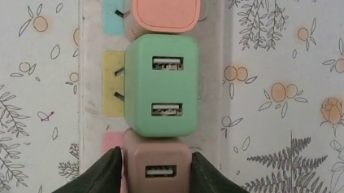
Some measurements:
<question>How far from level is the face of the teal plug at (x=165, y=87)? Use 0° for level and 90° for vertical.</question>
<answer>1 degree</answer>
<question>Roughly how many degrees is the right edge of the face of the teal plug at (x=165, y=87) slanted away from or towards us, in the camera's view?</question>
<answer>away by 11 degrees</answer>
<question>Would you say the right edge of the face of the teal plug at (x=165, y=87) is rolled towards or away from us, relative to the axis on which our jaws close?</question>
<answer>away</answer>
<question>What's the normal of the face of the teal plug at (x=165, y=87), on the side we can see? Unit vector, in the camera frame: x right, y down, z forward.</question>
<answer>(0.22, 0.01, -0.98)</answer>
